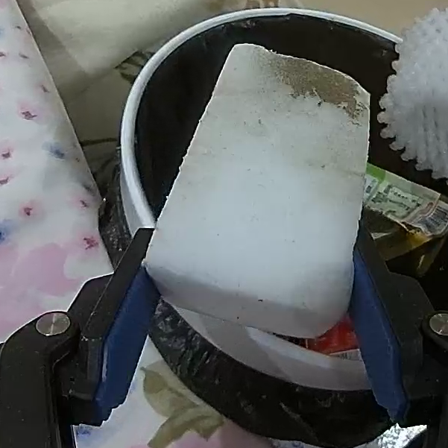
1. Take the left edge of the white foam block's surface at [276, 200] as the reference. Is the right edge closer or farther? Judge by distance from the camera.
Farther
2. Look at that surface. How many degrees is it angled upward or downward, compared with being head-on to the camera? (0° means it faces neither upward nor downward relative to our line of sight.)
28° up
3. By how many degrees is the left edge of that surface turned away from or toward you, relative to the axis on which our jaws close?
9° toward
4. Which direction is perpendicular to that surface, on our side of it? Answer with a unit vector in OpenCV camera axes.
x=0.13, y=-0.41, z=-0.91
